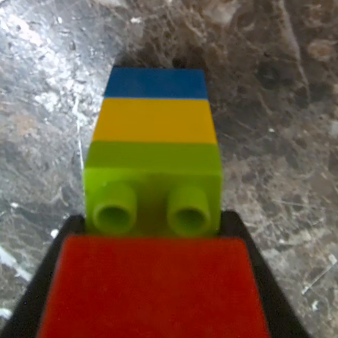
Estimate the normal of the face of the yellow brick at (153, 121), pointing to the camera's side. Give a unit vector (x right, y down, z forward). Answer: (0.05, -0.72, -0.69)
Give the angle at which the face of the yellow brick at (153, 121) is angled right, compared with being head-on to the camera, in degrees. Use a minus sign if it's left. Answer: 2
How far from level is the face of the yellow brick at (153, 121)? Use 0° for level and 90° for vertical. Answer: 87 deg
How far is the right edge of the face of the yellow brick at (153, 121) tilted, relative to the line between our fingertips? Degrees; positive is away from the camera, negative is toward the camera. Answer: 1
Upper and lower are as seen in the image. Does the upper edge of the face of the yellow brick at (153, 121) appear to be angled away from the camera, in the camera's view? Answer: Yes
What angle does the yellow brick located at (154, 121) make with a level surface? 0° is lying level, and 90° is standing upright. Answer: 1 deg
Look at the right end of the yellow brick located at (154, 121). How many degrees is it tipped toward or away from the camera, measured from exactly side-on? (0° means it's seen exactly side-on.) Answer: 0 deg
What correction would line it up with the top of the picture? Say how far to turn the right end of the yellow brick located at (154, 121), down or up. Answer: Turn it 2 deg up
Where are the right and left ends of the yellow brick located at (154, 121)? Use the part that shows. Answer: (215, 123) and (94, 118)
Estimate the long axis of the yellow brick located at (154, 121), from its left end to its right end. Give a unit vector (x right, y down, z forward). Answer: (1.00, 0.03, 0.04)
